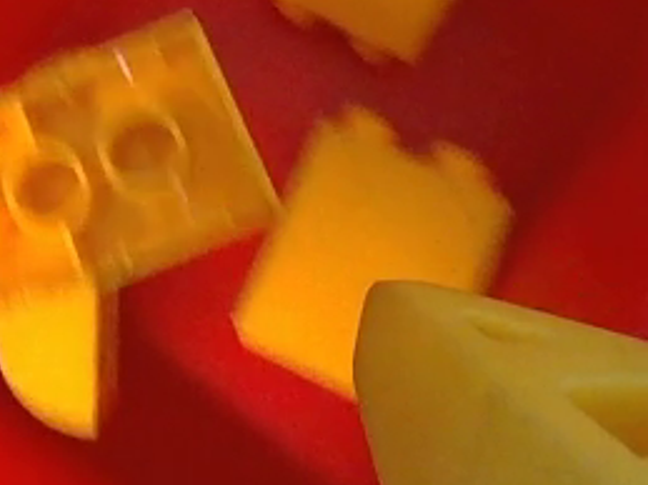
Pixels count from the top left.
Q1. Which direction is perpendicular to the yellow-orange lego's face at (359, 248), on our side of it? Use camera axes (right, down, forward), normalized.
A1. [0.07, -0.02, -1.00]

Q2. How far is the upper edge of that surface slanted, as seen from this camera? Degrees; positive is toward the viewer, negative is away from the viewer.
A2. -1

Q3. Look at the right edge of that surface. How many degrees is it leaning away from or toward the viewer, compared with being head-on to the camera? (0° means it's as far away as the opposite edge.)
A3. away by 6°

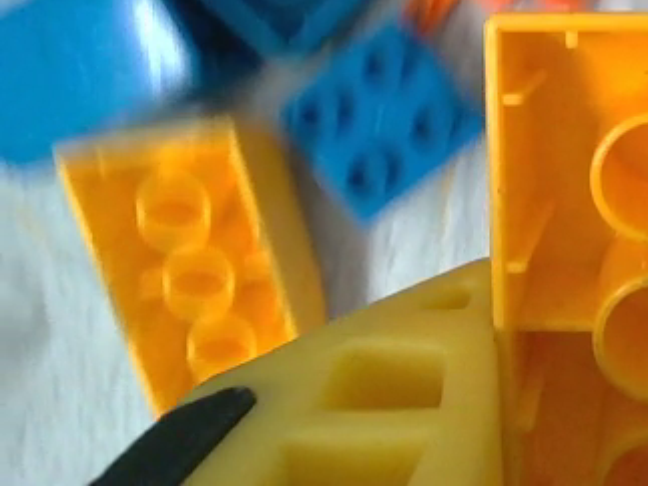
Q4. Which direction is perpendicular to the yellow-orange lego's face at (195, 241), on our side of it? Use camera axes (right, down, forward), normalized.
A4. [-0.17, 0.49, -0.85]

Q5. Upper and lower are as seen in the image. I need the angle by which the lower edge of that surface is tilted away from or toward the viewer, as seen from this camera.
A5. away by 30°

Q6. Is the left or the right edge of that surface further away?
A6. left

